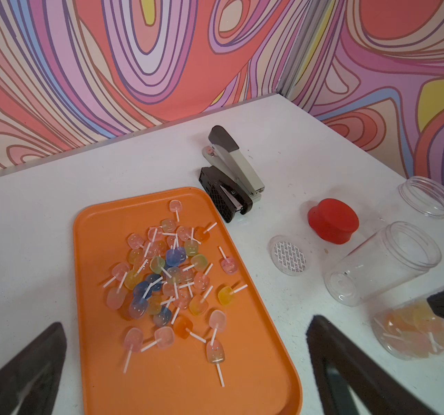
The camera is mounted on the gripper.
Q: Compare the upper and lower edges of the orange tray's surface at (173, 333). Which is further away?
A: upper
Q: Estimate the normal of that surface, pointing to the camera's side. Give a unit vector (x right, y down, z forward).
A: x=0.26, y=-0.61, z=-0.75
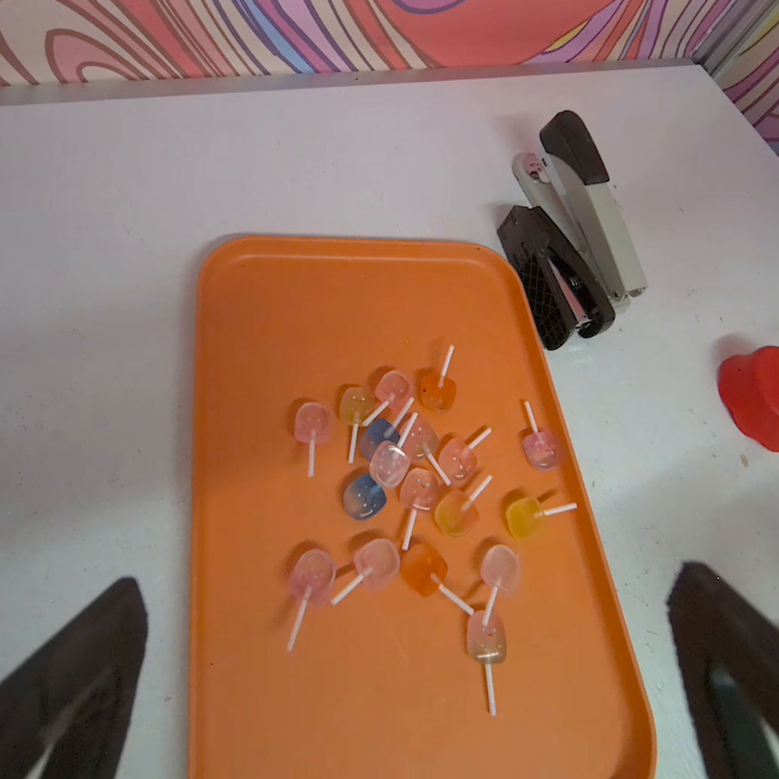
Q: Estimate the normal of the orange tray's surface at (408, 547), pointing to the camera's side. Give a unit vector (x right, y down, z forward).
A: x=0.27, y=-0.37, z=-0.89
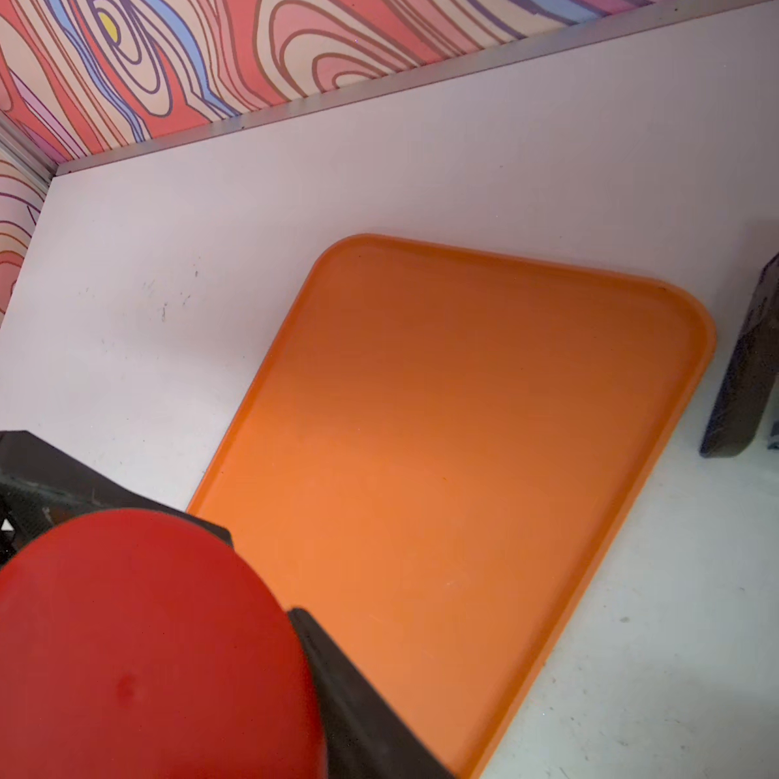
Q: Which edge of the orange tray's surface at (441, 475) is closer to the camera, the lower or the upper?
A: lower
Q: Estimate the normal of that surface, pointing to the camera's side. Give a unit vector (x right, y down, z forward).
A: x=-0.14, y=-0.30, z=-0.94
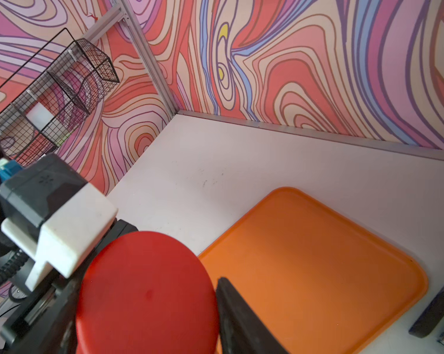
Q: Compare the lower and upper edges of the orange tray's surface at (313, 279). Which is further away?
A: upper
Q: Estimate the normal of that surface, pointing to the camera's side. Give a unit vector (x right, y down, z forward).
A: x=-0.25, y=-0.59, z=-0.77
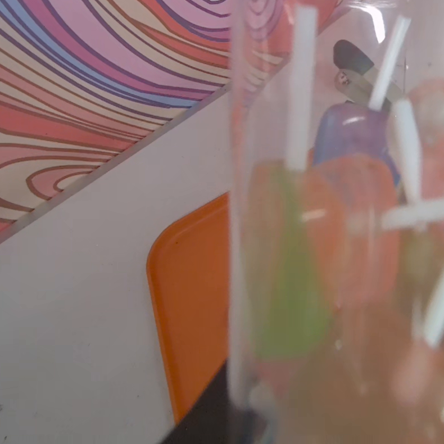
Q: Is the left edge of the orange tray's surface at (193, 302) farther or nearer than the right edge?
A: farther
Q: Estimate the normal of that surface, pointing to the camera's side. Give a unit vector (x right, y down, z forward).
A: x=-0.37, y=-0.51, z=-0.78
